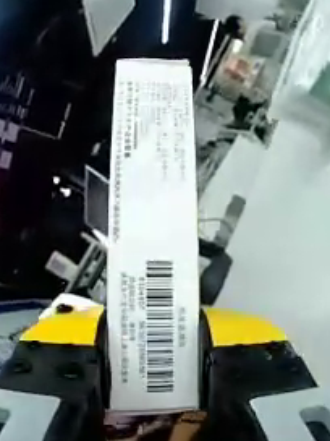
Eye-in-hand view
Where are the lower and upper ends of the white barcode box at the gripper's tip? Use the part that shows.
[153, 413] and [151, 60]
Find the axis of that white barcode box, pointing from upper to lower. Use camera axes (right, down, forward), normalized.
(0.02, 0.98, -0.21)
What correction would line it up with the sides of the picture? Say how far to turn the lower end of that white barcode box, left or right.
0°
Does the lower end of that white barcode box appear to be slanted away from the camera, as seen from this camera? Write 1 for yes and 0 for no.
0
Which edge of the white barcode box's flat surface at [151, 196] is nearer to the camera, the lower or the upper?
Lower
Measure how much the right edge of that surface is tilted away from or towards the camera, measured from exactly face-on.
0°
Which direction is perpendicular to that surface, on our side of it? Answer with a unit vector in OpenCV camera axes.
(0.04, -0.19, -0.98)
